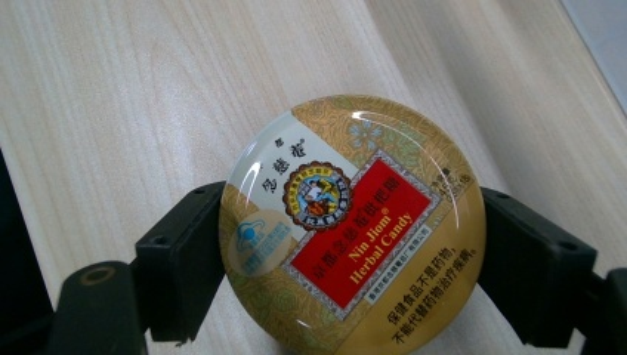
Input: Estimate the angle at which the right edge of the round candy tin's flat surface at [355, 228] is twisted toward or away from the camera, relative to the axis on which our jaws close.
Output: 2° toward the camera
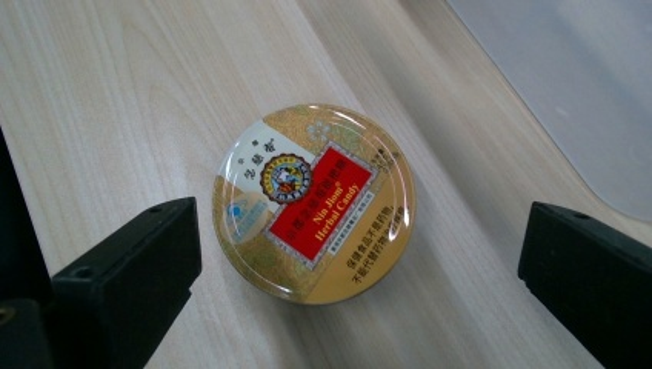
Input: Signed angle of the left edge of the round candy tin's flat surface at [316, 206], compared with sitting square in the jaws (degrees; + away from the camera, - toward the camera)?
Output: 2
